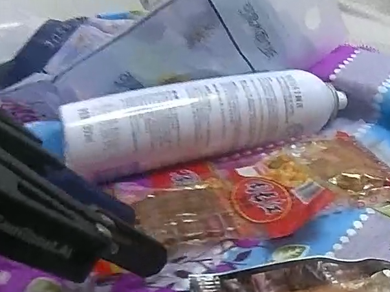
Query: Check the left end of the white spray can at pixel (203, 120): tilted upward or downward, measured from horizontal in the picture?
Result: Downward.
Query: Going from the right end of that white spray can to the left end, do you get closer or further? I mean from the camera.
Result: Closer.
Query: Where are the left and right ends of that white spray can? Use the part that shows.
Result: (64, 153) and (346, 98)
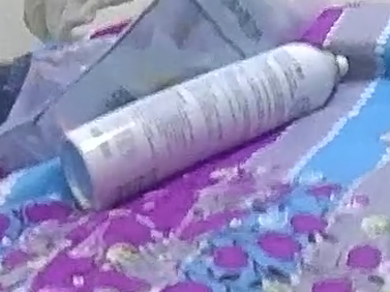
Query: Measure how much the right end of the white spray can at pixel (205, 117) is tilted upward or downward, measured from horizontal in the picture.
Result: Upward by 24°.
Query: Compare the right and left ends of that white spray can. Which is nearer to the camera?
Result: The left end.
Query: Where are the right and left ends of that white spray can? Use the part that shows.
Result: (345, 61) and (69, 184)
